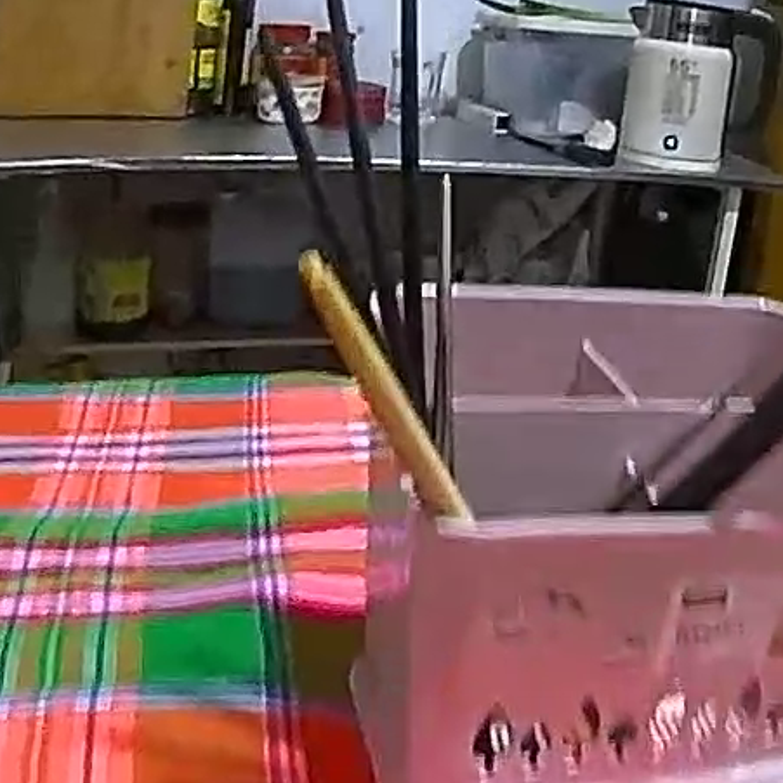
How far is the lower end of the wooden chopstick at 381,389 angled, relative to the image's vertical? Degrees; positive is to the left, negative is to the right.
-29
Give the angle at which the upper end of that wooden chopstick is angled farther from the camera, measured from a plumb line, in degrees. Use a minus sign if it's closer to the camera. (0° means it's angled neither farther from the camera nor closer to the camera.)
-2
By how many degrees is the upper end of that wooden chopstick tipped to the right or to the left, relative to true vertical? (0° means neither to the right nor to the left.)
left by 31 degrees
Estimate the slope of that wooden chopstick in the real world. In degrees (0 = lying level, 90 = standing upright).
59 degrees
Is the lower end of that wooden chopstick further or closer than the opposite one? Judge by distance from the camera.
further
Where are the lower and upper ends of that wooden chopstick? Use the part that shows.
459,527 and 304,251
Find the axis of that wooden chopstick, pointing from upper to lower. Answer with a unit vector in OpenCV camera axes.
[0.45, 0.81, 0.38]
